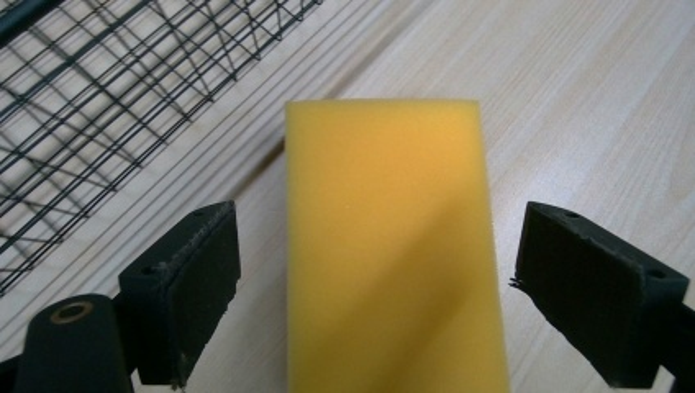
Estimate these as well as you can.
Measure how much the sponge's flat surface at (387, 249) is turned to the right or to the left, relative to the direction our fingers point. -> 4 degrees to the right.
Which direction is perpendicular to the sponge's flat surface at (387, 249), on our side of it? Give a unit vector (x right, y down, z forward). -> x=0.06, y=-0.19, z=-0.98
